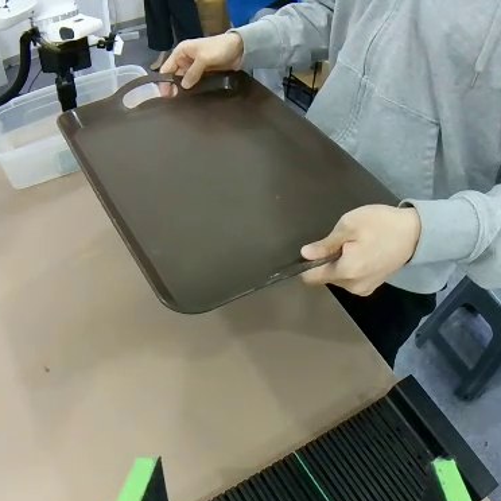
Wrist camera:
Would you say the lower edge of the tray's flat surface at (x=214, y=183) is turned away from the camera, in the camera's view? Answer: No.
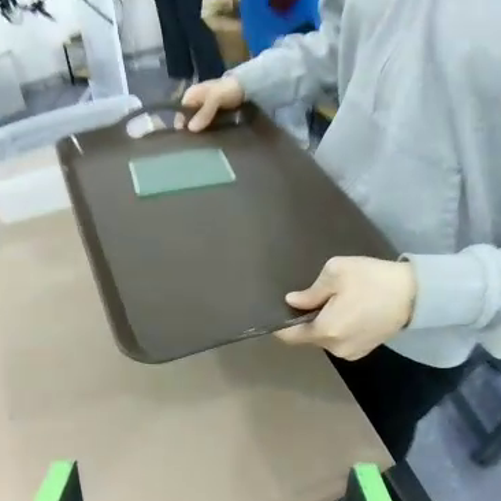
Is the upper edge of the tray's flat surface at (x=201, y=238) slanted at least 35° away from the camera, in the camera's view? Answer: Yes.
